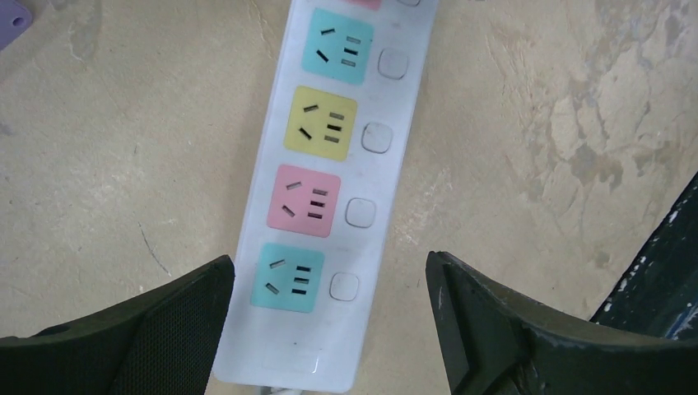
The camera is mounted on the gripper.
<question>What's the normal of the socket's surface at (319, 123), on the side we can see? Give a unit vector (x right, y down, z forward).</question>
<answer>x=0.21, y=0.03, z=-0.98</answer>
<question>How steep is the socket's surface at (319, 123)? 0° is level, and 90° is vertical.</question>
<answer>1 degree</answer>
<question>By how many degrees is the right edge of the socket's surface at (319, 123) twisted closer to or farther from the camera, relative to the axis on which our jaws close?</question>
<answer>farther by 13 degrees</answer>
